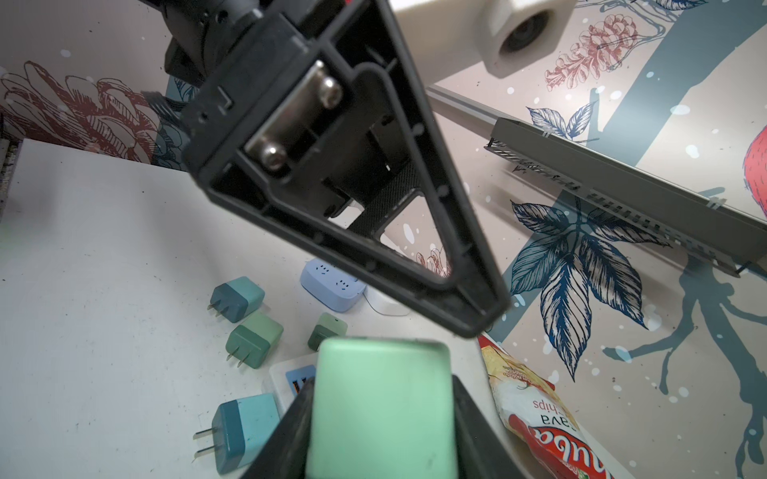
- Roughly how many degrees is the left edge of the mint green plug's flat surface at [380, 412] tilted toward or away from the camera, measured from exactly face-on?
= 1 degree away.
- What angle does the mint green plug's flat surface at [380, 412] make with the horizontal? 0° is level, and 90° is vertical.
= 56 degrees.
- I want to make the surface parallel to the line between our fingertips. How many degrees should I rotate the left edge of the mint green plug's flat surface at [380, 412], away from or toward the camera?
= Turn it 1 degree toward the camera.
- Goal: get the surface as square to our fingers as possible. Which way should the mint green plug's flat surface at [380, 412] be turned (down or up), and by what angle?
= Turn it 45 degrees down.
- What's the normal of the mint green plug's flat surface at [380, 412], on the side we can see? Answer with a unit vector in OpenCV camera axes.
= [-0.01, -0.30, -0.95]
